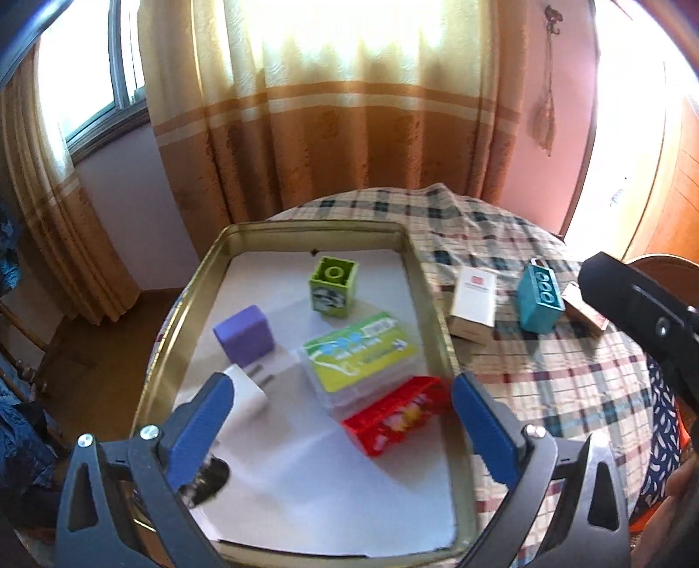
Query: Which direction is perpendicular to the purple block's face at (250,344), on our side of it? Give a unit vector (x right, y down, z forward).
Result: (0.64, 0.51, -0.58)
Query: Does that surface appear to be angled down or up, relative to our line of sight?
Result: down
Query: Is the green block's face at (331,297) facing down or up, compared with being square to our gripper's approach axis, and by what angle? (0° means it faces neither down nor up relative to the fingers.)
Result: down by 33°
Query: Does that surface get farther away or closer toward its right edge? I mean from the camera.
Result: closer
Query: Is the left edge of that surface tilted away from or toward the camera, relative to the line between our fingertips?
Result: away
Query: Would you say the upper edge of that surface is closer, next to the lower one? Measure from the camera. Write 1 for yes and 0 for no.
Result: 1
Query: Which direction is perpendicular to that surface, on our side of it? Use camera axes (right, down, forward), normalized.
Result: (-0.26, 0.67, -0.69)
